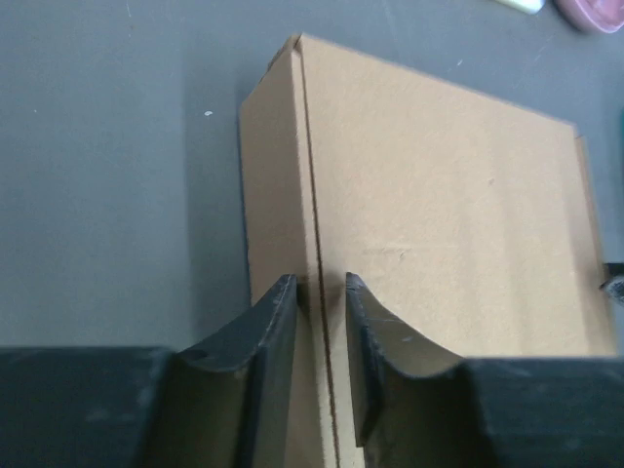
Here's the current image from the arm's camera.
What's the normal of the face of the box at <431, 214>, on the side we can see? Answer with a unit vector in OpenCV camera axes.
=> x=0.51, y=-0.15, z=-0.85
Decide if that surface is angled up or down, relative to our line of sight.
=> up
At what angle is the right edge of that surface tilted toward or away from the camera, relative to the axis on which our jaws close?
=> away from the camera by 33°
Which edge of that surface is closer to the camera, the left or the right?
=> the left edge
